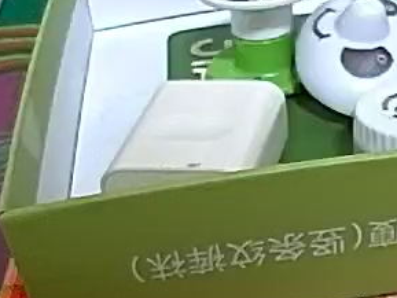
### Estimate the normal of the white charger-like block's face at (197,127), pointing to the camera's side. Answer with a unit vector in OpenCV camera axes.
x=-0.13, y=-0.84, z=-0.53

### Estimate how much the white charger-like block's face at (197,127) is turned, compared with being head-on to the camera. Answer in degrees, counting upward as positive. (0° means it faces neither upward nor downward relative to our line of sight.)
59

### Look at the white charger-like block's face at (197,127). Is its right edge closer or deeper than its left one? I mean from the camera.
Closer.

